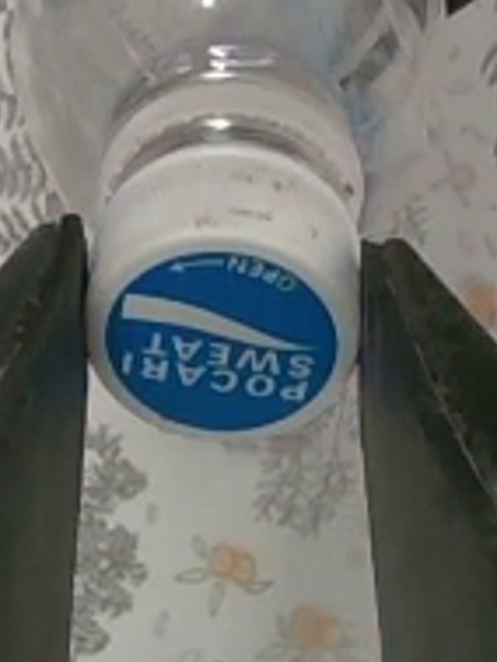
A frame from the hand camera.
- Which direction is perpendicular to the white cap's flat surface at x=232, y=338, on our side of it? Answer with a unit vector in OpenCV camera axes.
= [-0.01, 0.62, -0.78]
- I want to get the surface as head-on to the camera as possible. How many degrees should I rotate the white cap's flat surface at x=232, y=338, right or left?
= Turn it right by 1 degree.
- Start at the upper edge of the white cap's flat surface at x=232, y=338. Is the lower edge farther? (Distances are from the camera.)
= Yes.
